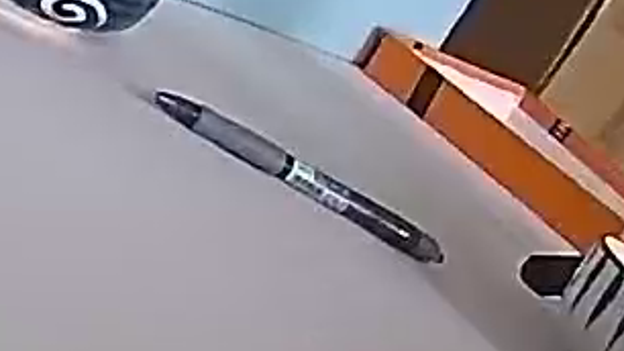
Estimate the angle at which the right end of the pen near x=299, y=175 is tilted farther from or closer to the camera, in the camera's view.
farther by 26°
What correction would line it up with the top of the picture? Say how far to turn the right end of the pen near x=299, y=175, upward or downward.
turn it up by 30°
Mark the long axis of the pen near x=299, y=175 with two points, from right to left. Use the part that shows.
x=442, y=260 and x=153, y=93
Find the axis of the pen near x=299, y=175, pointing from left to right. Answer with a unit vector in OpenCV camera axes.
x=0.79, y=0.44, z=0.44
